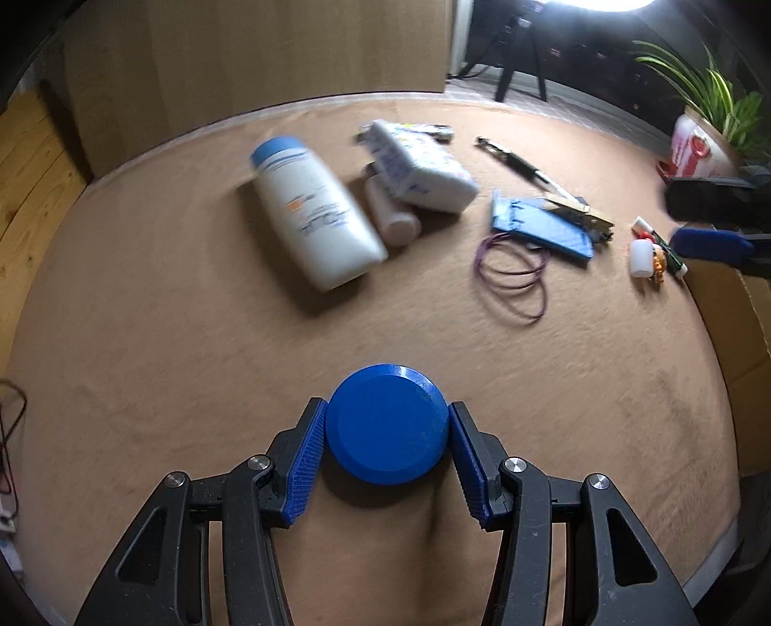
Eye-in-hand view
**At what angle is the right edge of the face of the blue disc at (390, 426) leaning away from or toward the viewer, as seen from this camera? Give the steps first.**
Normal (right, down, forward): x=0.02, y=-0.45, z=-0.89
Result: away by 2 degrees

